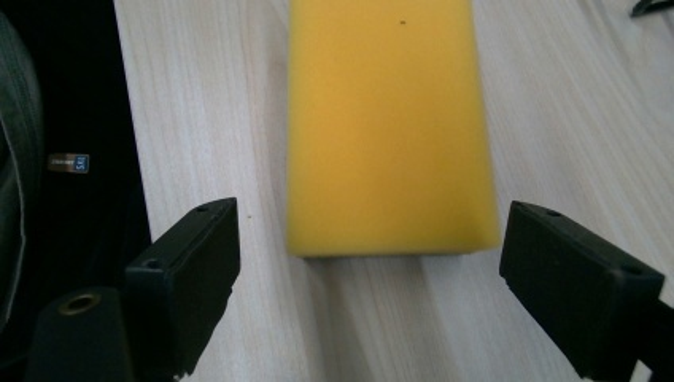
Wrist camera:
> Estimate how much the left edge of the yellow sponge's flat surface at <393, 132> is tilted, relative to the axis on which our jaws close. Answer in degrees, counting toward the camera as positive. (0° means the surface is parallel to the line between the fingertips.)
-1
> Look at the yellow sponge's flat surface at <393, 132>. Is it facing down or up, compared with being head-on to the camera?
Up.
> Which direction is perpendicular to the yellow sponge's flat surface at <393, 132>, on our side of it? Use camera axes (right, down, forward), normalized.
[-0.01, -0.20, -0.98]
